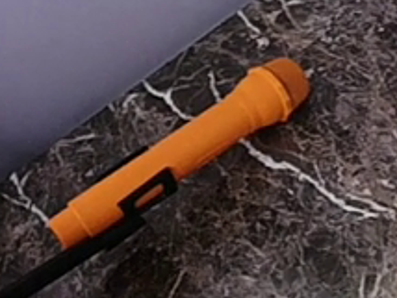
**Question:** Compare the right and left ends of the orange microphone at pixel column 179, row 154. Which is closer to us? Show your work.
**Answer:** Ends: right column 302, row 71; left column 54, row 234
Axis, left to right (right, down, forward): x=0.79, y=-0.53, z=0.30
Result: The left end

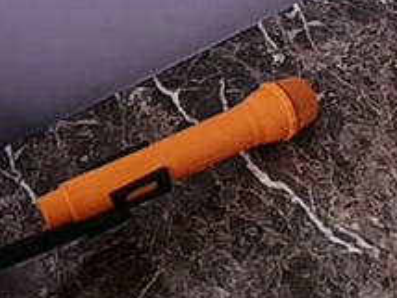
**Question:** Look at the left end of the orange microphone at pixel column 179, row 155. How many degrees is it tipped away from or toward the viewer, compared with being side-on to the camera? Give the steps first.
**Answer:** Ends: left column 41, row 213; right column 315, row 93
Axis, right to left (right, down, forward): x=-0.87, y=0.39, z=-0.30
Result: 17 degrees toward the viewer

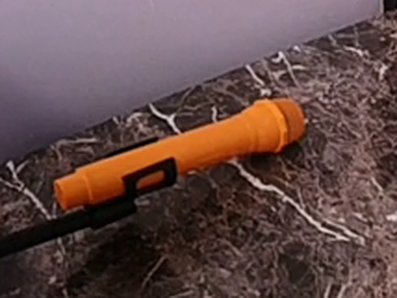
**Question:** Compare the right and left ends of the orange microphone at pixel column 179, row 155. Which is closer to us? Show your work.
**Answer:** Ends: right column 304, row 116; left column 55, row 195
Axis, left to right (right, down, forward): x=0.86, y=-0.27, z=0.44
Result: The left end

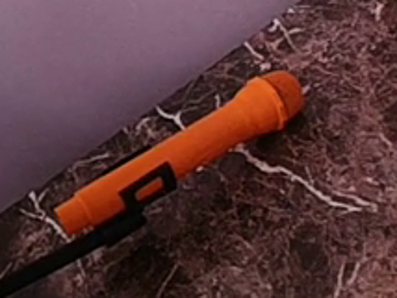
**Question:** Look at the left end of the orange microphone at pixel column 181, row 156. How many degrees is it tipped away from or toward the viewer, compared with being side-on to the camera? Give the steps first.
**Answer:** Ends: left column 62, row 225; right column 299, row 84
Axis, right to left (right, down, forward): x=-0.82, y=0.48, z=-0.31
Result: 17 degrees toward the viewer

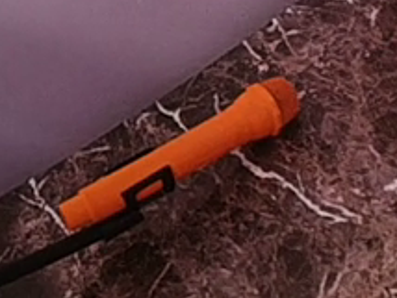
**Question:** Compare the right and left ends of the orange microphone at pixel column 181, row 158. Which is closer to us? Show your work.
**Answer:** Ends: right column 295, row 90; left column 64, row 219
Axis, left to right (right, down, forward): x=0.83, y=-0.45, z=0.32
Result: The left end

